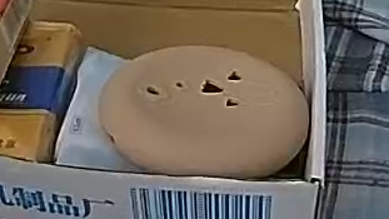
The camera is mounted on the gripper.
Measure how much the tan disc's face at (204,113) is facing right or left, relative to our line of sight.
6 deg right
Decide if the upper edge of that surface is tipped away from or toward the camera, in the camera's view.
Away
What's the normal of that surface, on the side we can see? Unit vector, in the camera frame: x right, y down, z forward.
x=0.06, y=-0.78, z=-0.63
